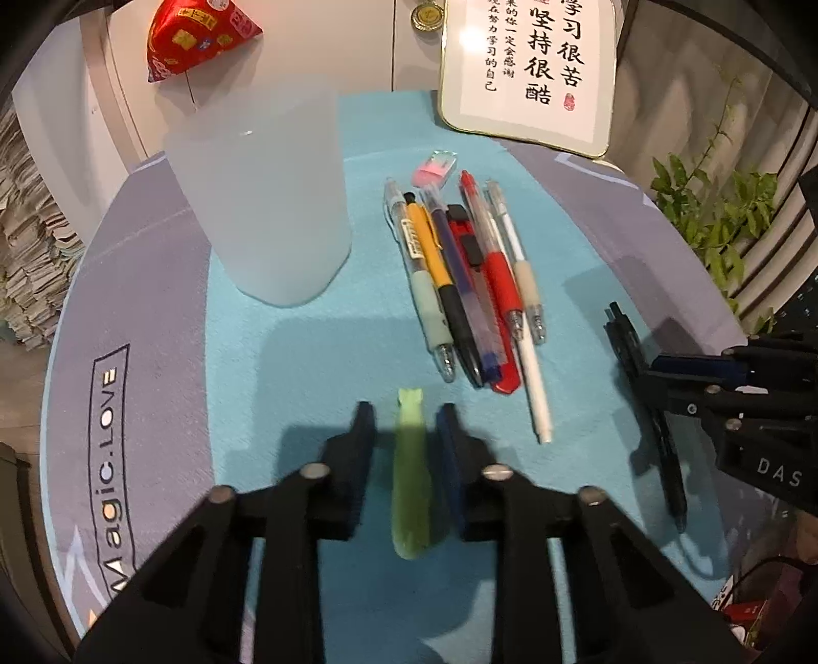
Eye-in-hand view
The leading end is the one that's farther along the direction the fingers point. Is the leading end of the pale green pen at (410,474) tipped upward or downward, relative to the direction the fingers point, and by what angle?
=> 44° up.
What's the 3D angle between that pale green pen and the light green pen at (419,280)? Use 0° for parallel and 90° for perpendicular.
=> 14°.
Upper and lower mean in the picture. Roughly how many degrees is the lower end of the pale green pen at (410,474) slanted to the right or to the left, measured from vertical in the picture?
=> 0°.
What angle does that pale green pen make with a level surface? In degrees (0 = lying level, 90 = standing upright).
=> 2°.
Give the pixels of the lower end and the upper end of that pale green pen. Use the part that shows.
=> (410,559) and (411,388)
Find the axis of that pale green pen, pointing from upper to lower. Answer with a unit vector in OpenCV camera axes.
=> x=-0.01, y=0.86, z=-0.52
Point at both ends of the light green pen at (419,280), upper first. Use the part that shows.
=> (387,179) and (450,382)
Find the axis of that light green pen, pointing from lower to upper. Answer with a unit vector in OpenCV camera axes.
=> x=-0.22, y=-0.87, z=0.45
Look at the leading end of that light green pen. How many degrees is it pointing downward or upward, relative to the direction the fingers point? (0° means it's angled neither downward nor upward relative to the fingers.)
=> 47° up.
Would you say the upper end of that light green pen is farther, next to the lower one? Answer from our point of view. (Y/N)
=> Y
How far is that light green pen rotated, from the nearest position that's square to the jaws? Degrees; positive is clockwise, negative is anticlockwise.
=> -17
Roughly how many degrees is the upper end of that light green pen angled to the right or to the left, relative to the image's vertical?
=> 17° left.
